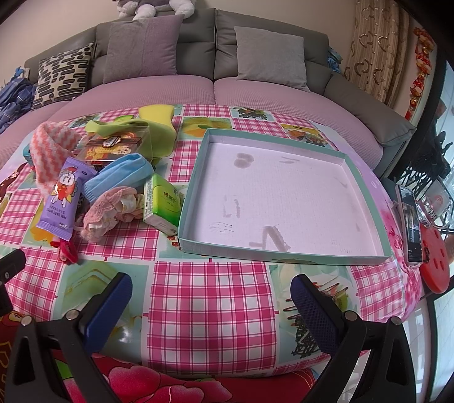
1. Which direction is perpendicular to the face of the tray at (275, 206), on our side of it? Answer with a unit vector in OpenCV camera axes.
(0.09, -0.65, -0.75)
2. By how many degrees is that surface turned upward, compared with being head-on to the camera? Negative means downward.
41
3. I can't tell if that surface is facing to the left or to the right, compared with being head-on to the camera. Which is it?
right
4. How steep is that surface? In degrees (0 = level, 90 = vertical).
2°
